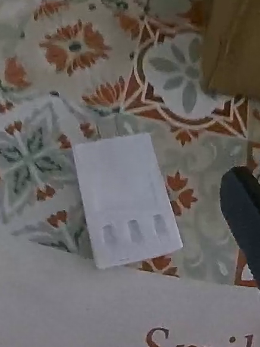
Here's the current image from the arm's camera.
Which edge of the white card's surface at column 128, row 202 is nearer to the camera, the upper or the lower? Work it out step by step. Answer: Normal (right, down, forward): (0.11, -0.38, -0.92)
Result: The lower edge
